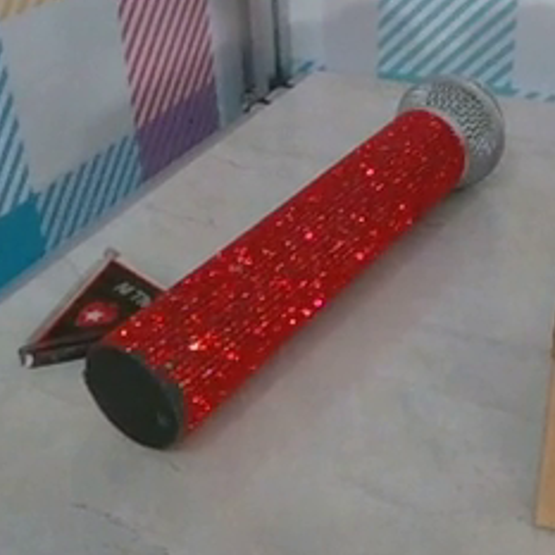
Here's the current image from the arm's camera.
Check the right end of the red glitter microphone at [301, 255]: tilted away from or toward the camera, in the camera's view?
away

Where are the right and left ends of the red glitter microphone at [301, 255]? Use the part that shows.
[489, 94] and [109, 420]

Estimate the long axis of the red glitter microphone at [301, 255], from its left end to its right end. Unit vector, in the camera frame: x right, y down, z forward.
(0.58, -0.50, 0.65)

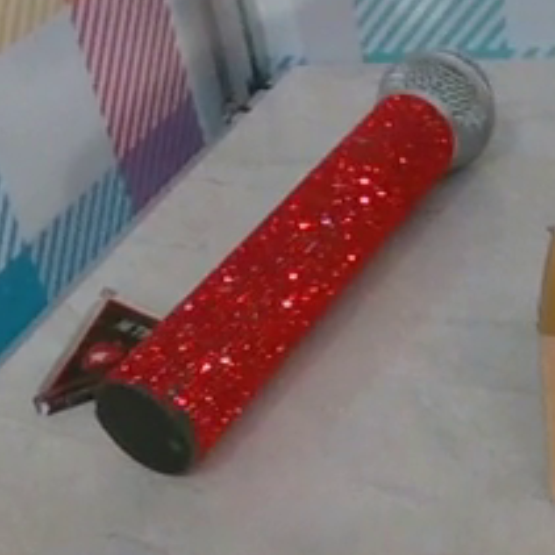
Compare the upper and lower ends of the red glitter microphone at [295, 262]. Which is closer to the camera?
lower

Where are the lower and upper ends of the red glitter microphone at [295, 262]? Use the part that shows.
[123, 450] and [476, 65]

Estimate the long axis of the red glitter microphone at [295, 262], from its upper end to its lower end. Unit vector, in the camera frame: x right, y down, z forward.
(-0.52, 0.56, -0.64)

